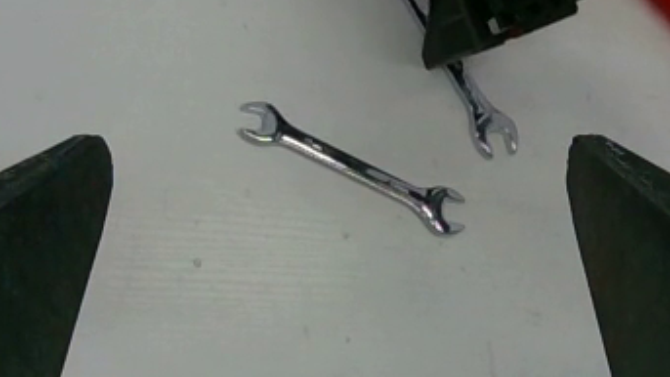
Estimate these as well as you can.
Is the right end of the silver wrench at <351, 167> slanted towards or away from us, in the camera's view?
away
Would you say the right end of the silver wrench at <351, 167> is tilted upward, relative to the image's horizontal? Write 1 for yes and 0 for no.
0
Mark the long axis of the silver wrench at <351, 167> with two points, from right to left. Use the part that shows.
<465, 222> and <239, 112>
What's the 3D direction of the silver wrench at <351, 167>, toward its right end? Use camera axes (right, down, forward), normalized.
[0.88, 0.42, 0.23]
